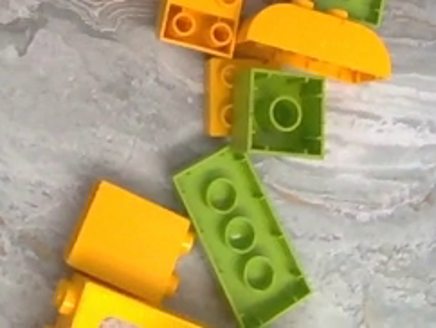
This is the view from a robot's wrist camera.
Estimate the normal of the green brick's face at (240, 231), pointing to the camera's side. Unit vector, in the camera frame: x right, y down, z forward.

(0.24, 0.04, -0.97)

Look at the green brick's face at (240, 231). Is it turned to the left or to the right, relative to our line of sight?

To the right

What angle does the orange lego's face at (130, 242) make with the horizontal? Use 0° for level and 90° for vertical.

1 deg

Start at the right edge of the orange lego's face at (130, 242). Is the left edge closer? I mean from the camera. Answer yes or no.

Yes

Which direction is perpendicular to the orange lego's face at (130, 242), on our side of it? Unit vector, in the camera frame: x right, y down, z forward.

(0.28, 0.03, -0.96)

